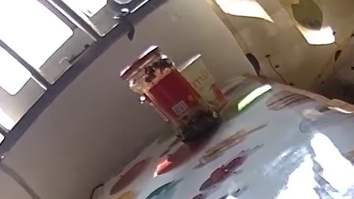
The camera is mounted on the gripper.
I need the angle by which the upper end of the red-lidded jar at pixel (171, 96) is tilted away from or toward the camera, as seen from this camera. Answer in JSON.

{"direction": "toward", "degrees": 6}

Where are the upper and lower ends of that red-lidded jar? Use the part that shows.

(135, 58) and (206, 135)

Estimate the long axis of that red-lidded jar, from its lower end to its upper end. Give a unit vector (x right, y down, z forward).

(-0.64, -0.76, -0.12)

